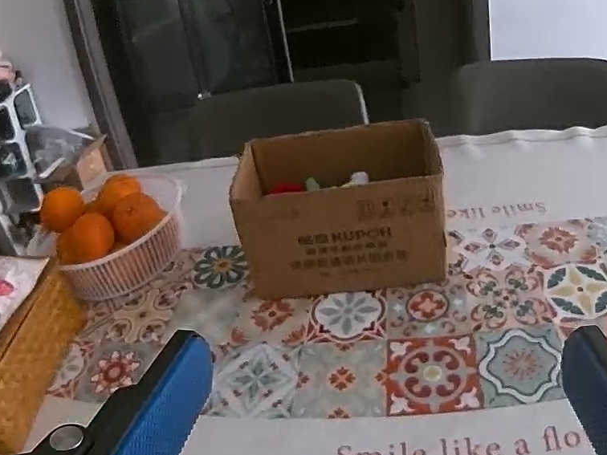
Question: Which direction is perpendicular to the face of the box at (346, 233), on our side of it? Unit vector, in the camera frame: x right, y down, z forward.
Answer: [-0.09, 0.60, -0.80]

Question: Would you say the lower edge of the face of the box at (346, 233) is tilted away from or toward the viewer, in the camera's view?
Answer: Away.

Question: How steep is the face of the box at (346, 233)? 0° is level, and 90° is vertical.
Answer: 89 degrees.

